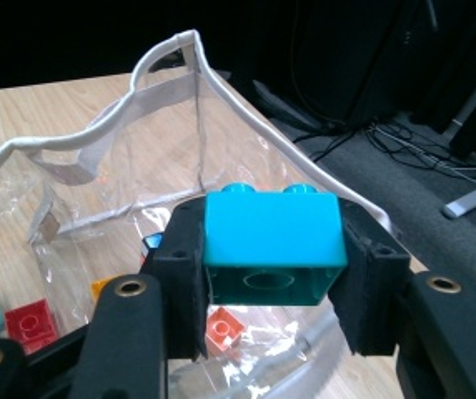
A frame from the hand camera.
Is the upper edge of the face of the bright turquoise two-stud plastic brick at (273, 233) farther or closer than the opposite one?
farther

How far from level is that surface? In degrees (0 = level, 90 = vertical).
17 deg

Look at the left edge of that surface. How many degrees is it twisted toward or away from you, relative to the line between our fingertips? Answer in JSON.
{"direction": "away", "degrees": 2}

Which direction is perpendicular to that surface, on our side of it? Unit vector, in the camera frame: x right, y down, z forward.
x=-0.02, y=-0.53, z=-0.85

